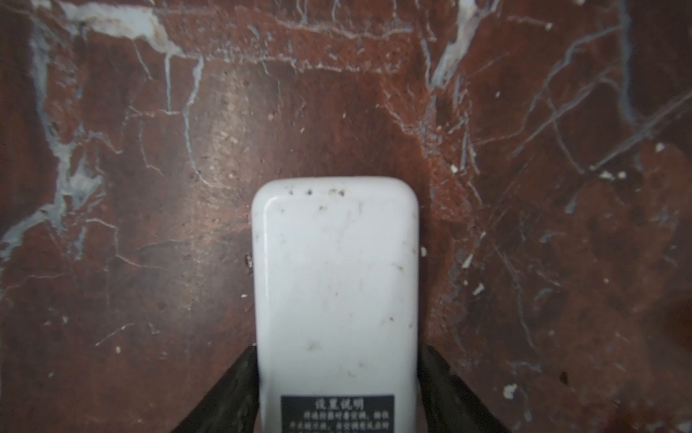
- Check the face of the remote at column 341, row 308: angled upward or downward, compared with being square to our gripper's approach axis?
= Upward
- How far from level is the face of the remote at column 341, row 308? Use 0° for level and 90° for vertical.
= 2 degrees
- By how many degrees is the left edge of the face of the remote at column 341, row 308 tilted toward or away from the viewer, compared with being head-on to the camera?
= Toward the viewer by 1 degree
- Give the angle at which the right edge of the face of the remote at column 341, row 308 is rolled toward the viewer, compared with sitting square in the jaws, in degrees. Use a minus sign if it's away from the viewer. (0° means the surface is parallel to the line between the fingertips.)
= 0
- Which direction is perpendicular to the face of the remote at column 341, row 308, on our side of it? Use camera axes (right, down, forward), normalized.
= [0.04, 0.06, -1.00]
